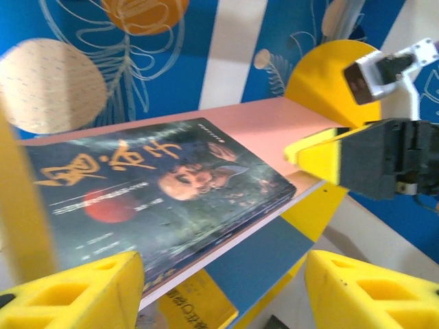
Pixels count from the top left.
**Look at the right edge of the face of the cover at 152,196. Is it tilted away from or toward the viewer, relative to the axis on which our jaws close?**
away

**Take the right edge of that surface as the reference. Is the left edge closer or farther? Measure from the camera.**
closer

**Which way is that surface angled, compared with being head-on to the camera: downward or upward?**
up

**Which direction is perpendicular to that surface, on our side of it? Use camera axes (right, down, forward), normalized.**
x=0.26, y=-0.79, z=-0.55

